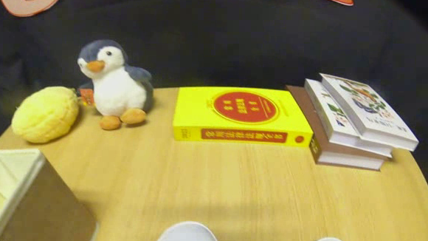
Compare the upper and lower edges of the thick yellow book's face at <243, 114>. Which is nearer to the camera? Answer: Lower.
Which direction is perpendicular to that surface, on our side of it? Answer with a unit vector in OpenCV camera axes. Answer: x=0.00, y=-0.81, z=-0.58
